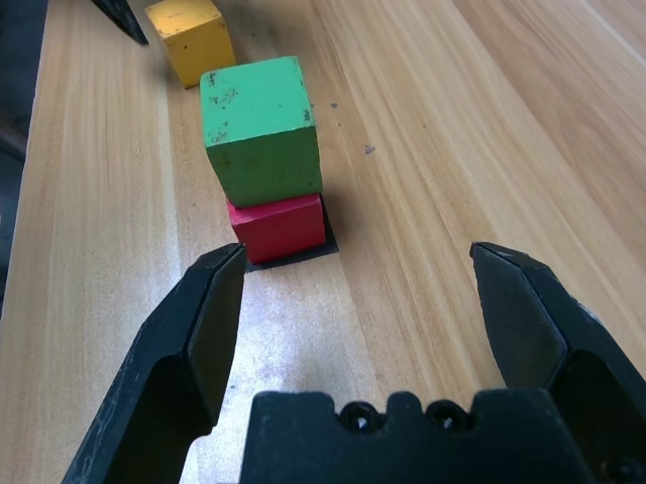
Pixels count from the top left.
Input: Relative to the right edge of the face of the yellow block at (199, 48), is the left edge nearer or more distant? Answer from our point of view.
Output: nearer
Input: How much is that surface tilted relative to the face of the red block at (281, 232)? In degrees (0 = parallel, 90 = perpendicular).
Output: 15°
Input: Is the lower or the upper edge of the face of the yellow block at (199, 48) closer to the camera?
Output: the upper edge
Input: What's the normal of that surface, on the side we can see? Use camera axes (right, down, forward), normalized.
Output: x=0.52, y=0.72, z=-0.46
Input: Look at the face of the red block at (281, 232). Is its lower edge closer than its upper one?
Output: nope
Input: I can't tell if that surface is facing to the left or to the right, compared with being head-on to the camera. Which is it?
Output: to the right
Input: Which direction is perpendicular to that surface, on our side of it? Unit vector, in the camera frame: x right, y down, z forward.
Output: x=0.28, y=0.82, z=-0.51
